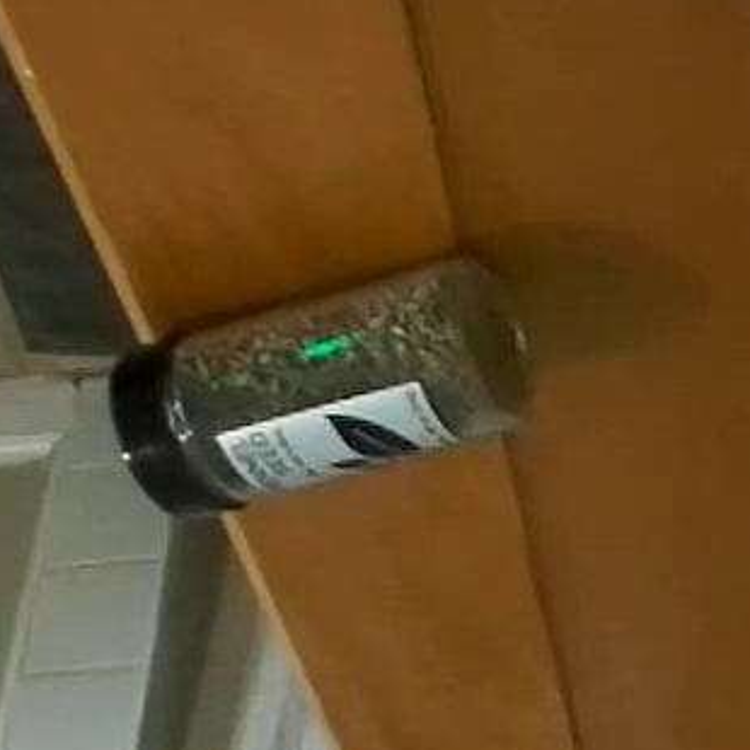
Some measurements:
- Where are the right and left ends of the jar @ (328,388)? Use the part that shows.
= (521,336) and (120,444)
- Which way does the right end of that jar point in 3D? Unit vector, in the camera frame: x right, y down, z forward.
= (0.90, -0.27, -0.35)
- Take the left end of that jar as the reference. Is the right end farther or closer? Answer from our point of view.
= Closer
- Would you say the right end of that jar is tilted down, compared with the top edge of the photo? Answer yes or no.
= No
